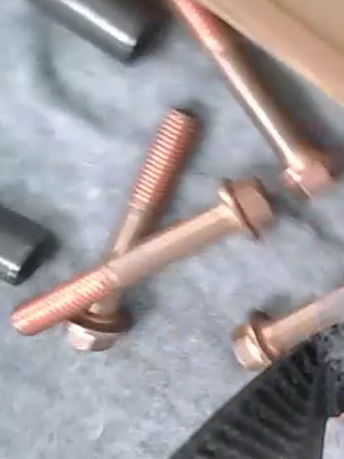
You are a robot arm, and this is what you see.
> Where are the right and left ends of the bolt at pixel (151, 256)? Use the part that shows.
(267, 194) and (15, 328)
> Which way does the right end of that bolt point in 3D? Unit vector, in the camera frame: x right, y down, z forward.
(0.82, -0.48, -0.31)
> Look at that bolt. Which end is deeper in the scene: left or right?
The left end
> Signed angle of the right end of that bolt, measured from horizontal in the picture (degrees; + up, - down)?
28
